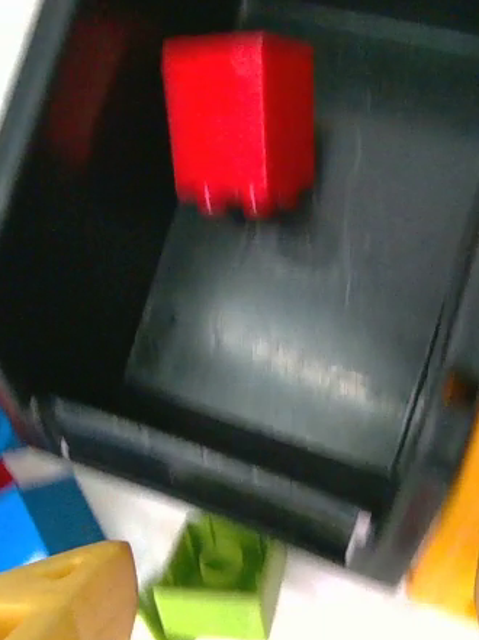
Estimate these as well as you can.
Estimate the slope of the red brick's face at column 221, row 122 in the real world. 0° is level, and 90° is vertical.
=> 26°
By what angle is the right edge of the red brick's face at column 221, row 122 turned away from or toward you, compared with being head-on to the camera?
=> Toward me by 29°
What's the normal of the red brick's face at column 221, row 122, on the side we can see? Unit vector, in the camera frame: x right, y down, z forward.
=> x=-0.46, y=0.29, z=-0.84
